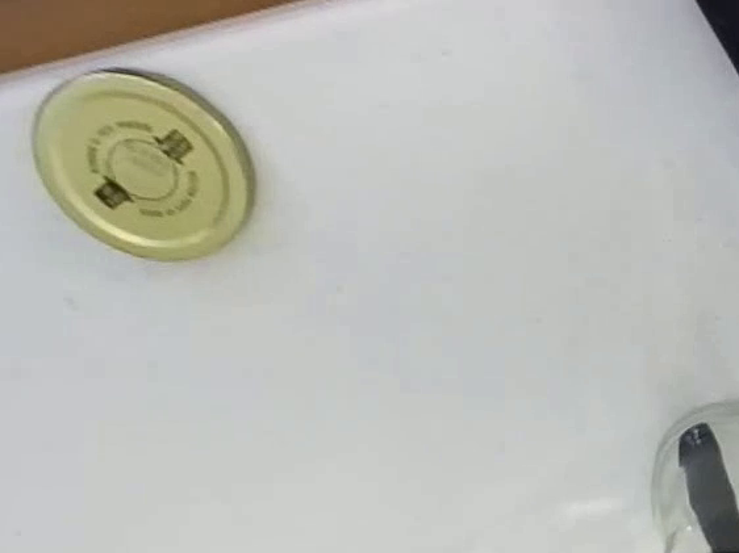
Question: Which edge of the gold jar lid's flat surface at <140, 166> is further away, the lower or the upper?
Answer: lower

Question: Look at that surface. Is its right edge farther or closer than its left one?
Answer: closer

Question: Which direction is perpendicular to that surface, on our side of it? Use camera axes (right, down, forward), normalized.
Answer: x=-0.22, y=0.31, z=-0.92

